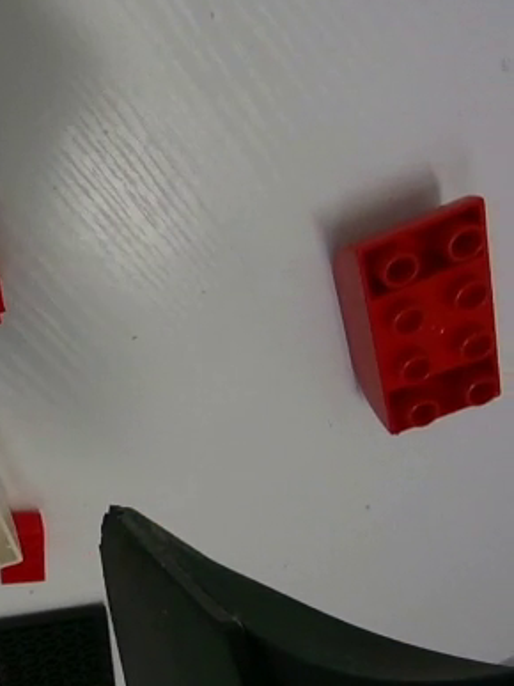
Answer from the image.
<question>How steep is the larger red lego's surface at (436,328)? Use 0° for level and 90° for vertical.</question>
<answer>3°</answer>
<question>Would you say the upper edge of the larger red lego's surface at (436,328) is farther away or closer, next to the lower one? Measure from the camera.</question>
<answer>closer</answer>
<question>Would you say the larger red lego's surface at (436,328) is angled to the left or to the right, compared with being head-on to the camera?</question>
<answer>right</answer>
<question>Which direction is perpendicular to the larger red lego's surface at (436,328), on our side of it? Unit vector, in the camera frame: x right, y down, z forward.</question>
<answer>(0.32, 0.41, -0.85)</answer>
